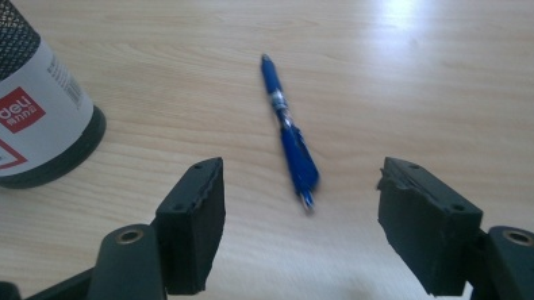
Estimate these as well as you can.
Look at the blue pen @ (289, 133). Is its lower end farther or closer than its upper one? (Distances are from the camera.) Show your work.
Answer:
Ends: lower (315, 208); upper (262, 55)
Axis, upper to lower (right, down, forward): x=0.20, y=0.74, z=-0.64
Result: closer
